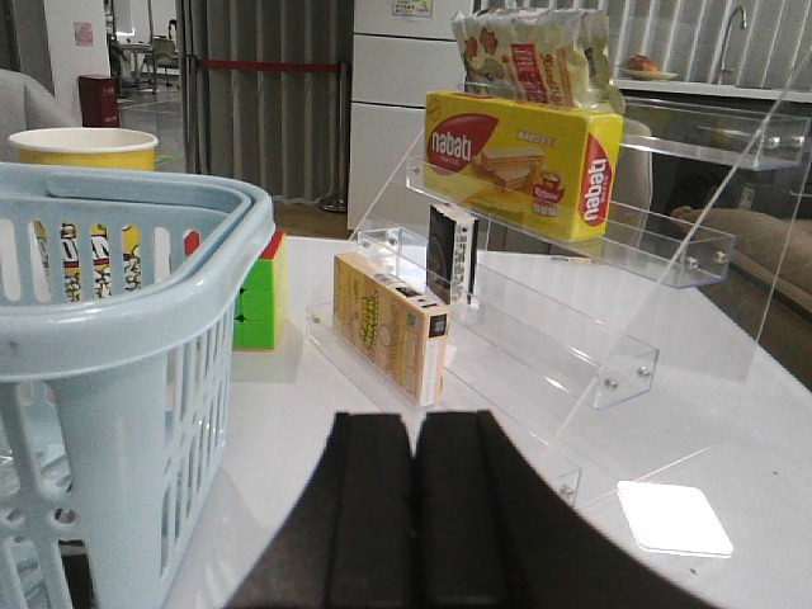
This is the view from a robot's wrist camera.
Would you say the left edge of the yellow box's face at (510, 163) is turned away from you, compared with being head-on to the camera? yep
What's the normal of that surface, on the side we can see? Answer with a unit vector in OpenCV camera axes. (-0.83, 0.20, -0.53)
